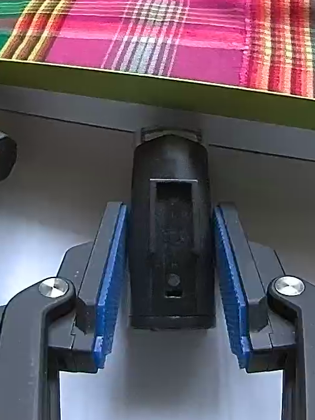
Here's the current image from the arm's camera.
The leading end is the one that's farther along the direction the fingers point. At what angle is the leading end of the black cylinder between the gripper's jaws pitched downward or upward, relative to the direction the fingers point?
Up by 45 degrees
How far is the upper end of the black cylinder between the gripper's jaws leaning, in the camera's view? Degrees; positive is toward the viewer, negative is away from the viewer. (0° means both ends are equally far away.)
-14
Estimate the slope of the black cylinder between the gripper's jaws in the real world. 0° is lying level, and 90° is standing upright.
5 degrees
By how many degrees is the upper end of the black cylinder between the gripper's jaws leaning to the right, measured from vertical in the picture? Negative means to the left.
0
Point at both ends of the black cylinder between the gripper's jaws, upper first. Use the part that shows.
(172, 134) and (172, 329)
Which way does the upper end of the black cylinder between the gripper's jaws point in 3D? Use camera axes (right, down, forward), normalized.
[0.02, -0.96, 0.29]
